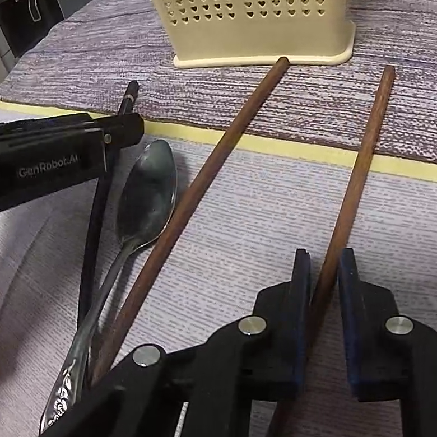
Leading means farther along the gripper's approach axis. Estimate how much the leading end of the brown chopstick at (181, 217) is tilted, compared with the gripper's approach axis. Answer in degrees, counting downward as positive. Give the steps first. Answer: Ends: upper (287, 58); lower (95, 383)
Axis, lower to upper (right, down, forward): [0.47, -0.82, 0.32]
Fingers: [0.28, -0.38, 0.88]
Result: -39
